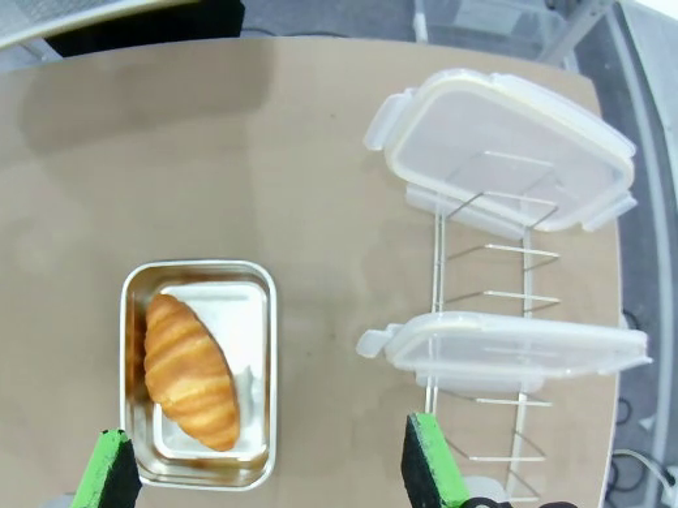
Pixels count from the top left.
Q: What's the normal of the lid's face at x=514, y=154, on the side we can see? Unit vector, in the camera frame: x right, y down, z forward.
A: [-0.18, 0.92, -0.35]
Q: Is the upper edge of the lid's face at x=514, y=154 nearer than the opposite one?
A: Yes.
